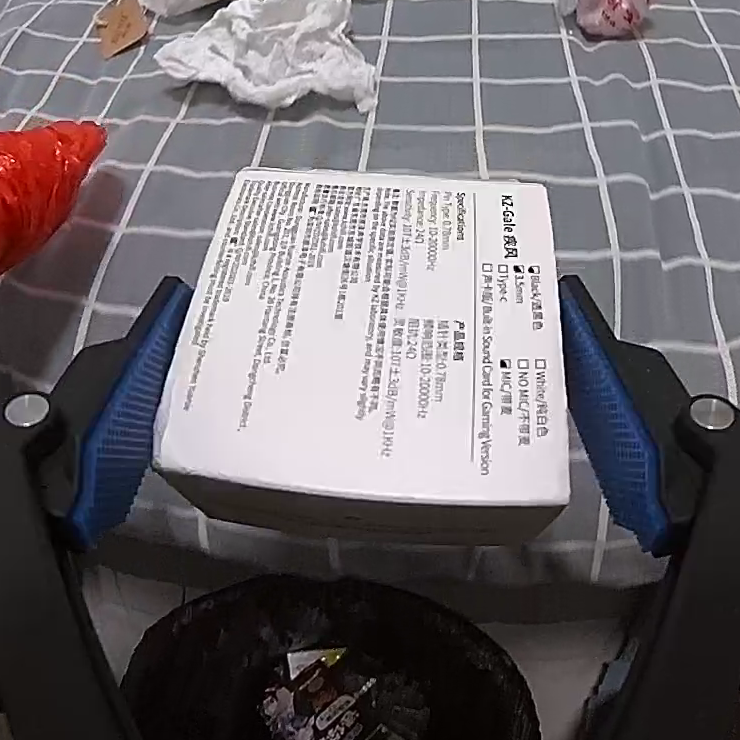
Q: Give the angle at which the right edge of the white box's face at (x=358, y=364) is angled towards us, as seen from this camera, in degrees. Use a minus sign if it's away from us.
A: 4
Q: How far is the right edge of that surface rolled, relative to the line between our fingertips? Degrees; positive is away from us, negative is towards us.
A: -2
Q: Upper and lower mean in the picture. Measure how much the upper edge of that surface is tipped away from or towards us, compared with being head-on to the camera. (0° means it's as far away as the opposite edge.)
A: away by 26°
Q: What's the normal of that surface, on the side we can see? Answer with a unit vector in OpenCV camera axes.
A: (-0.04, -0.43, -0.90)
